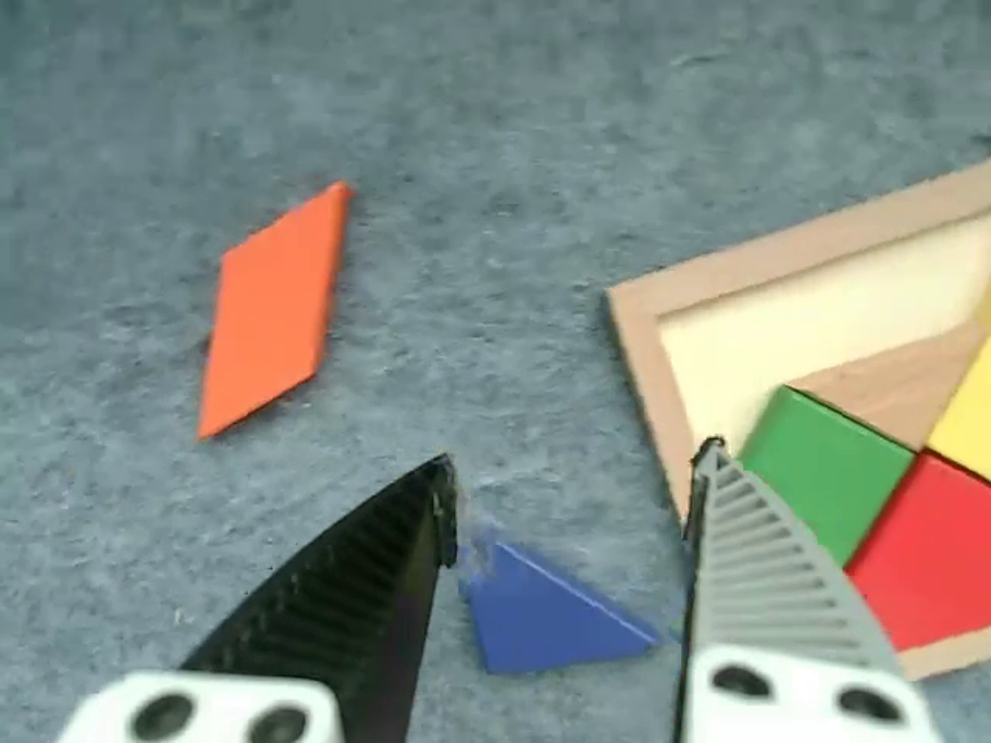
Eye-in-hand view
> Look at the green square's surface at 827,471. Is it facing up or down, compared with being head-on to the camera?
down
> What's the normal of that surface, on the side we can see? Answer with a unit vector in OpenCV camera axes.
(-0.02, 0.17, -0.99)
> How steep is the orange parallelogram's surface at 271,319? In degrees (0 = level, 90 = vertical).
3 degrees
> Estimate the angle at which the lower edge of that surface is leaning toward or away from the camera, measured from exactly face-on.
away from the camera by 4 degrees
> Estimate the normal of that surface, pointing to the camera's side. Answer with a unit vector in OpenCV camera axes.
(-0.05, 0.13, -0.99)
